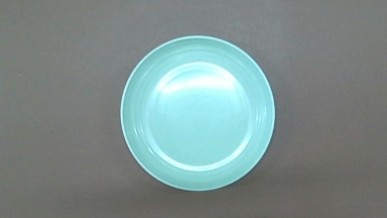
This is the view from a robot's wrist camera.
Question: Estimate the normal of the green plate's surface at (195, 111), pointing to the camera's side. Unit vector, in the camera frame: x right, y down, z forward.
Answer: [-0.03, -0.01, -1.00]

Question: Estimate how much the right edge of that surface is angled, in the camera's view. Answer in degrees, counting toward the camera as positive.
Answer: 1

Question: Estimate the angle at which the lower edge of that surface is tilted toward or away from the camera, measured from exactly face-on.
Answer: 0°.

